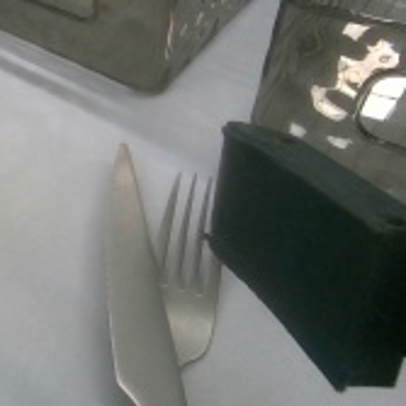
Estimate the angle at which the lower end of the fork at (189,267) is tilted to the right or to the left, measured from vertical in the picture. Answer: 3 deg right
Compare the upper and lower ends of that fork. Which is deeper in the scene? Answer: upper
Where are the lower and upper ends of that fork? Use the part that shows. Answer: (194,367) and (184,176)
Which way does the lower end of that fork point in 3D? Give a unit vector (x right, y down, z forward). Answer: [0.04, 0.79, -0.61]
